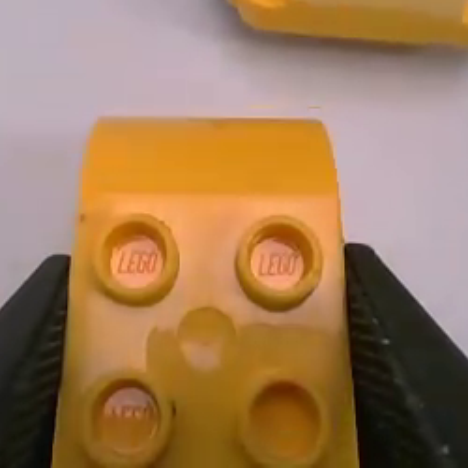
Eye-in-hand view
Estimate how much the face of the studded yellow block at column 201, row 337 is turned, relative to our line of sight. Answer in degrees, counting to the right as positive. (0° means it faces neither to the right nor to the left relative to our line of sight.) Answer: 1
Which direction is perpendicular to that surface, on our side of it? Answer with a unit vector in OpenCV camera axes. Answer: [0.06, -0.19, -0.98]
